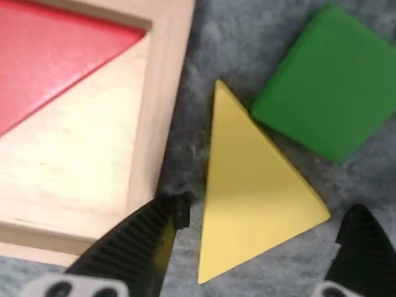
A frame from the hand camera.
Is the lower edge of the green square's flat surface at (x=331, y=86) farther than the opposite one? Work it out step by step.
Normal (right, down, forward): x=-0.07, y=0.52, z=-0.85
Result: Yep

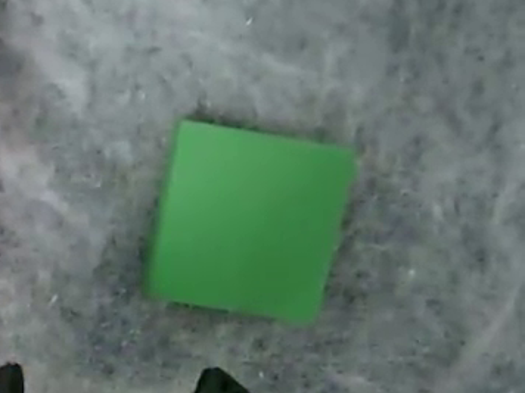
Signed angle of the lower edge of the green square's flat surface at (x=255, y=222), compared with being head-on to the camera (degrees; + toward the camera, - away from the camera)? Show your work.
Normal (right, down, forward): x=0.31, y=0.03, z=-0.95
Result: -4

